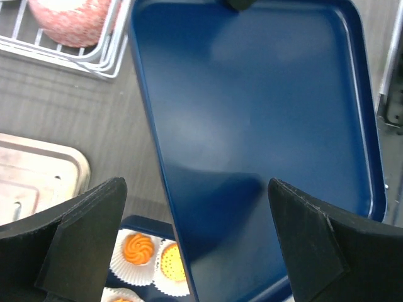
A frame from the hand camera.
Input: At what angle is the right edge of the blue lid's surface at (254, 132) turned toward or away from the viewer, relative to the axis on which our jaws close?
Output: 26° away from the viewer.
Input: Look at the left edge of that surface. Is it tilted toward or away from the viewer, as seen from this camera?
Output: Toward the viewer.
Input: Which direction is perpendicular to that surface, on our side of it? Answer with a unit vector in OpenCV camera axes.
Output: x=0.45, y=0.01, z=-0.89
